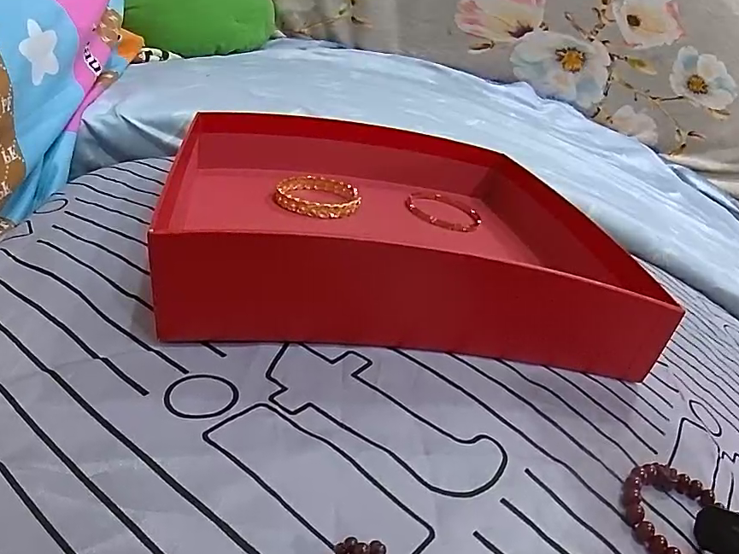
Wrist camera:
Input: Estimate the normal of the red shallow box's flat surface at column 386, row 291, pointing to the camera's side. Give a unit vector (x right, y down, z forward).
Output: (0.18, 0.52, -0.83)
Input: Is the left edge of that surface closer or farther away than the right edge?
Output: Closer.
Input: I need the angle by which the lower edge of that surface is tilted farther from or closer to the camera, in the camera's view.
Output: Farther by 34°.
